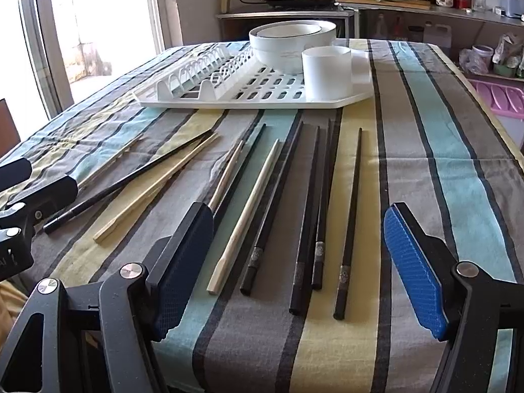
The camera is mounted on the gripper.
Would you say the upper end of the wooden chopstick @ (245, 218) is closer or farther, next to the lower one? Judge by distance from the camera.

Farther.

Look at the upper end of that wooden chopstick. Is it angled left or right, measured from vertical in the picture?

Right.

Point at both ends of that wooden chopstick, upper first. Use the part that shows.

(280, 141) and (211, 294)

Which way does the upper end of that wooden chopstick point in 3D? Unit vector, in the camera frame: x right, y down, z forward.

x=0.28, y=-0.66, z=0.70

